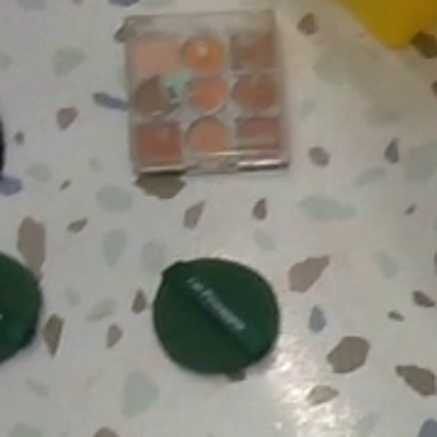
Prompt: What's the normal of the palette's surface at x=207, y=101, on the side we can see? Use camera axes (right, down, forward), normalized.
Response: [-0.16, -0.50, -0.85]

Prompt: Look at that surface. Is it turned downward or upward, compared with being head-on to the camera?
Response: upward

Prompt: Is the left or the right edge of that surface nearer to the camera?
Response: the right edge

